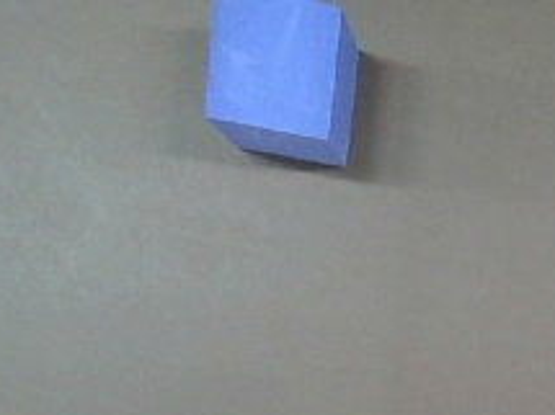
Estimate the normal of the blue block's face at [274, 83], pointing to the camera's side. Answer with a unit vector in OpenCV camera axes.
[-0.17, -0.11, -0.98]
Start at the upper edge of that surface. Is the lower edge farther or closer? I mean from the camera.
closer
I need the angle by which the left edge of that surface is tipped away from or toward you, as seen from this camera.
away from me by 10°
